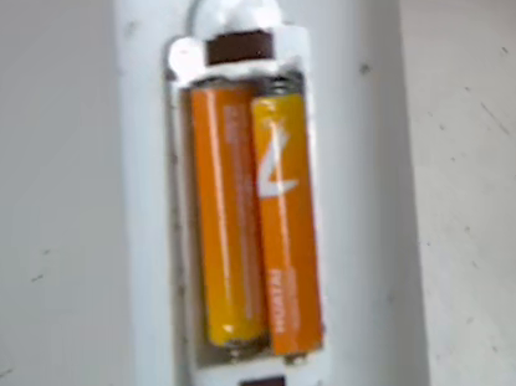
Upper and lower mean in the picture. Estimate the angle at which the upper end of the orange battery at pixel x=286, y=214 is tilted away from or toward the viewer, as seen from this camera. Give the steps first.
Ends: upper x=276, y=80; lower x=297, y=356
Axis, lower to upper (right, down, forward): (-0.12, -0.99, 0.01)
Result: toward by 1 degree
